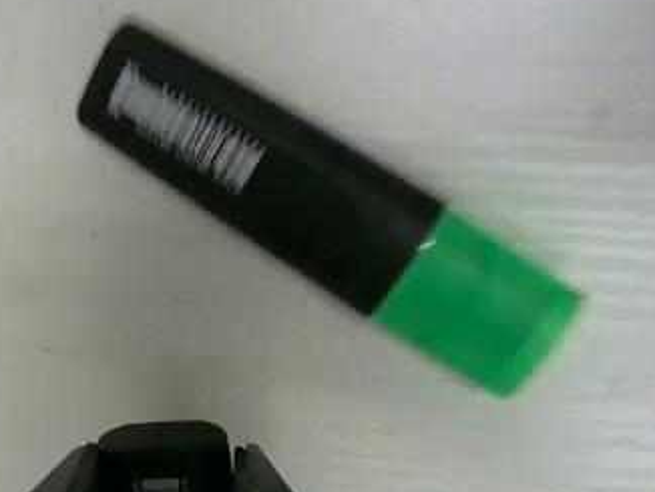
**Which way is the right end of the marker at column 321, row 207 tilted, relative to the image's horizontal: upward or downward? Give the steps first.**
Ends: right column 547, row 354; left column 97, row 65
Result: down

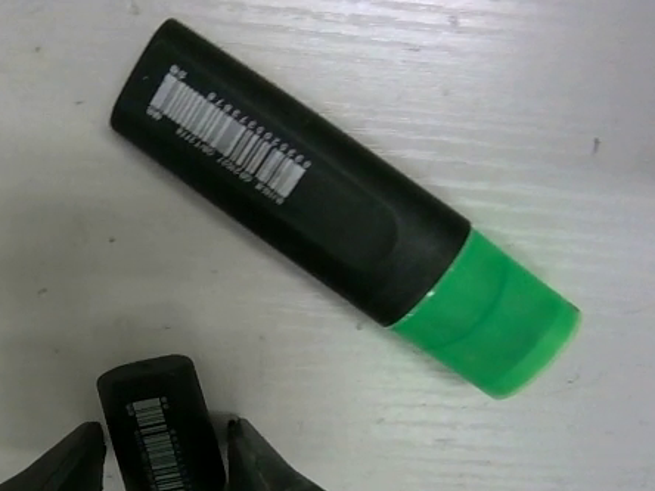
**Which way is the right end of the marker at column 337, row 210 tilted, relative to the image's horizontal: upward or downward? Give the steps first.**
Ends: right column 550, row 360; left column 133, row 69
Result: down

